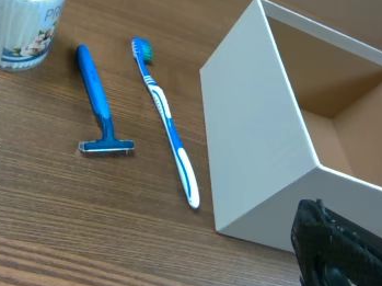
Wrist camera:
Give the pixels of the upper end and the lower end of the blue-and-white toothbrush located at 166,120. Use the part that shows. 134,37 and 200,207
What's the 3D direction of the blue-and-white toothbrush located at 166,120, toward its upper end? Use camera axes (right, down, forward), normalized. [-0.34, -0.83, 0.44]
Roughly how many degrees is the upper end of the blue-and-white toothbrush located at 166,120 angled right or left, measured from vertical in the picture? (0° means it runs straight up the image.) 21° left
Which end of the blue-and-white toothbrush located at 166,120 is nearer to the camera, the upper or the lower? lower
